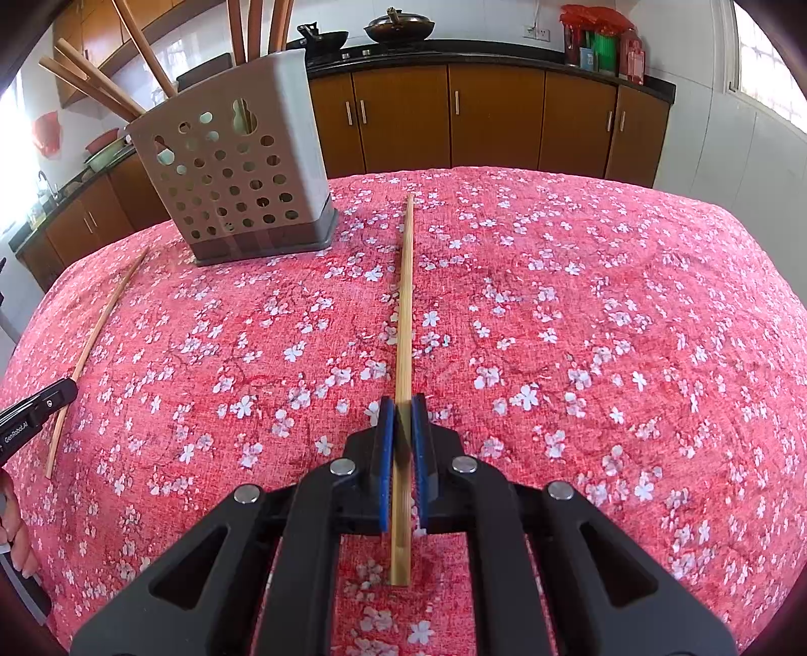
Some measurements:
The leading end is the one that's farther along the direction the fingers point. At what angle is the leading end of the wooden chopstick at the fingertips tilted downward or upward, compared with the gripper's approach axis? 34 deg up
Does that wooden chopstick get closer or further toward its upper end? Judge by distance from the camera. further
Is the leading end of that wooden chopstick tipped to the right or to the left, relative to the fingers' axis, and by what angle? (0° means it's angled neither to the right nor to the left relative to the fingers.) 1 deg right
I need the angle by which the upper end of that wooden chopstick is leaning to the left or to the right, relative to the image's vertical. 1 deg right
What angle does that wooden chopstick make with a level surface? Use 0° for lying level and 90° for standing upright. 1 deg
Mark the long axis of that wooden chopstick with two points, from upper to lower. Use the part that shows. (x=408, y=193) and (x=399, y=585)
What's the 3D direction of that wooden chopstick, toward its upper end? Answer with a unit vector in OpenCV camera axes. (0.02, -0.75, 0.66)
